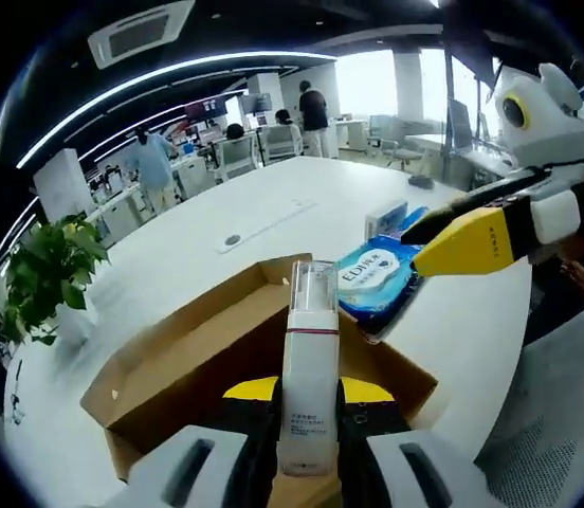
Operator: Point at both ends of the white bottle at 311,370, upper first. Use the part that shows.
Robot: 317,260 and 303,476
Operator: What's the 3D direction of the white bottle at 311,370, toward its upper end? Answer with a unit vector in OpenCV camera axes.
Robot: x=0.11, y=-0.81, z=0.57
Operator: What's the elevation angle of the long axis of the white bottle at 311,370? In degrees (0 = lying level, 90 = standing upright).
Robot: 17 degrees
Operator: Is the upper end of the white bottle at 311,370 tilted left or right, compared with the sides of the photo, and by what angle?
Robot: 4 degrees right
